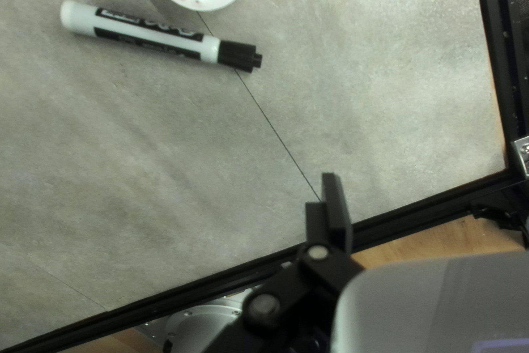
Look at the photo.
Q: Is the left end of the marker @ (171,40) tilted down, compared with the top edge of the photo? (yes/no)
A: no
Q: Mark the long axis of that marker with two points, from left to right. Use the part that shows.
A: (60,13) and (261,62)
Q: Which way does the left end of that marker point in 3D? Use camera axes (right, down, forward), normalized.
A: [-0.98, -0.18, -0.08]
